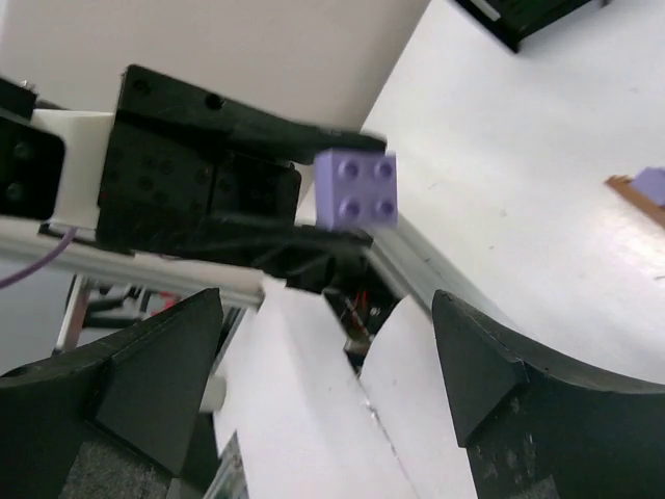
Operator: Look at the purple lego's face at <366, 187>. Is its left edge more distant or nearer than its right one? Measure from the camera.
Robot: nearer
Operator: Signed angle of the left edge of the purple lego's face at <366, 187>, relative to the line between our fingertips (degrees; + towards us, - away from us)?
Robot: 10
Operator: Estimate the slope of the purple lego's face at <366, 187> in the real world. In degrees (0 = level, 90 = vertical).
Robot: 68 deg
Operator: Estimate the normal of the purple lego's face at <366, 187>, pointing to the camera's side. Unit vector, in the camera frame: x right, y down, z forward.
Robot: [0.15, 0.01, -0.99]
